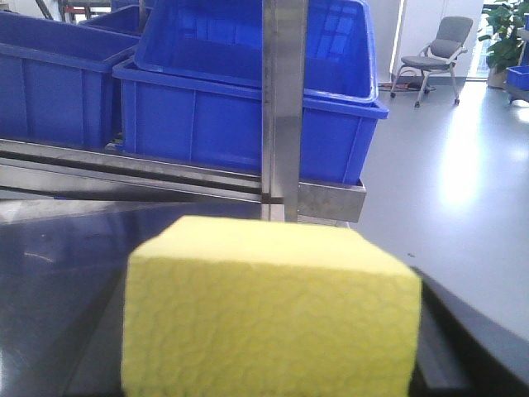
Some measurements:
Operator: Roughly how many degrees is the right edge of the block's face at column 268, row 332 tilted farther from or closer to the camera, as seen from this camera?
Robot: Farther by 4°
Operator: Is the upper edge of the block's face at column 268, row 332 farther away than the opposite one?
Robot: No
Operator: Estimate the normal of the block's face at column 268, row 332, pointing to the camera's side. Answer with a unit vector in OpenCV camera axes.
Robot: (0.05, 0.19, -0.98)
